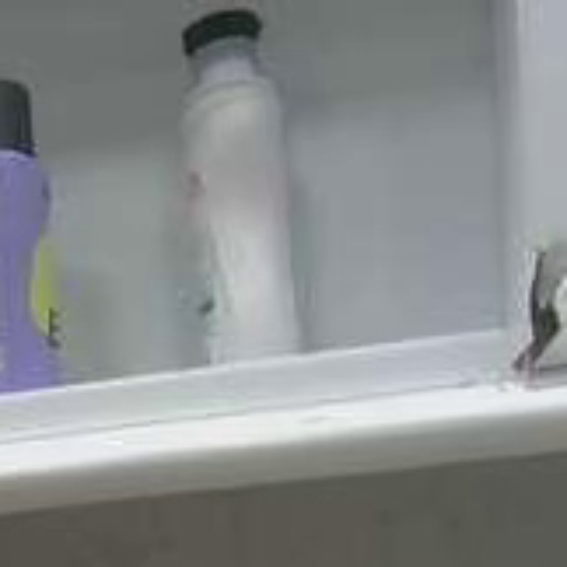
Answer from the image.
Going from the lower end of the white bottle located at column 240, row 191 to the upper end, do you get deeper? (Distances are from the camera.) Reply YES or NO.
YES
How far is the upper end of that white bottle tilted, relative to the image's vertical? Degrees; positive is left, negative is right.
6
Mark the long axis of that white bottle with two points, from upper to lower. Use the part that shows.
column 222, row 10 and column 257, row 356
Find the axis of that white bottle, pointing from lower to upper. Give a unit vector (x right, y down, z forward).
(-0.14, -0.94, 0.32)
